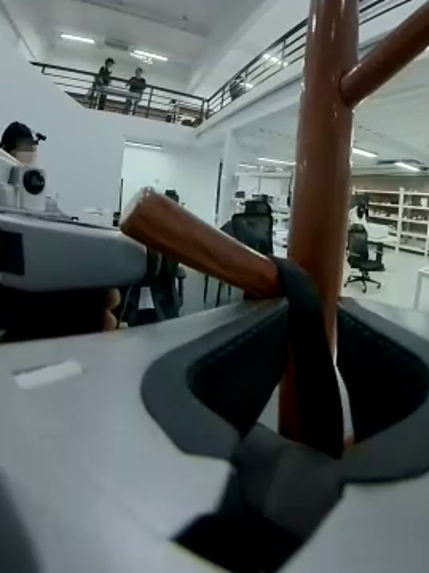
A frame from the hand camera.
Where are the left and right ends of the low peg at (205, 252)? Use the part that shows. (128, 205) and (281, 290)
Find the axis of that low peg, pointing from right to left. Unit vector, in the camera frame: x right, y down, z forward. x=-0.84, y=-0.40, z=-0.37
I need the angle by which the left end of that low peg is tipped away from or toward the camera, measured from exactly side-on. 18 deg toward the camera
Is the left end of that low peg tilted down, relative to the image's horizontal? no
